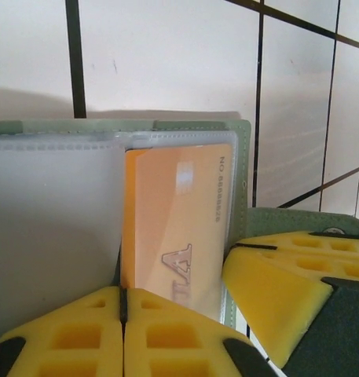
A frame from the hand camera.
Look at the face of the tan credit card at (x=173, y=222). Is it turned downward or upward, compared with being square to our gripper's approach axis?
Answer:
upward
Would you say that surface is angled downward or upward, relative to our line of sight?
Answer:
downward
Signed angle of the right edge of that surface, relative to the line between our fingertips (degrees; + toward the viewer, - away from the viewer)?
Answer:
-40
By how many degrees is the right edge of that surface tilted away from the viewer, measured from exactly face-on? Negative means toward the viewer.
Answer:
50
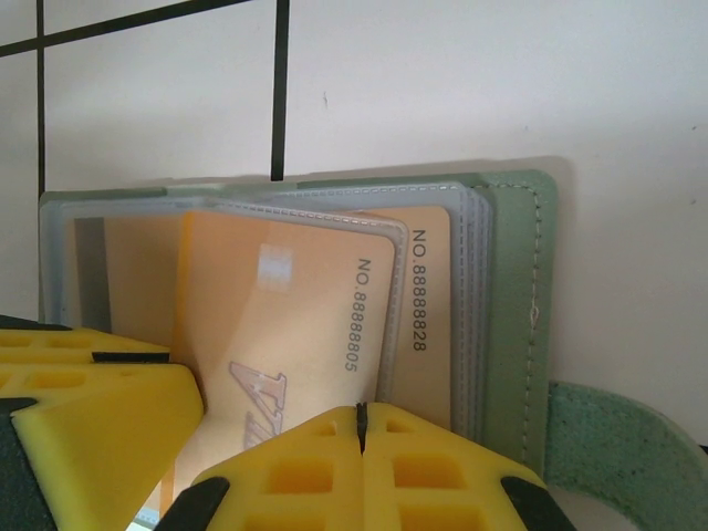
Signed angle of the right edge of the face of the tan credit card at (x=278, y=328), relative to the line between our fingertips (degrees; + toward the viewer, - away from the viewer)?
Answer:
22
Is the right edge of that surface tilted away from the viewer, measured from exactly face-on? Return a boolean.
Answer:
false
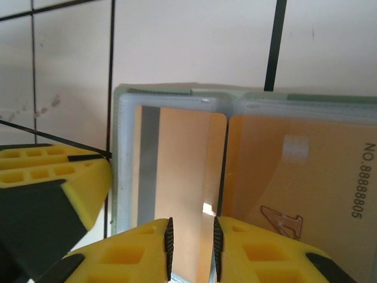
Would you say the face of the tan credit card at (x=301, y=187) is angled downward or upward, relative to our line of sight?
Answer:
downward
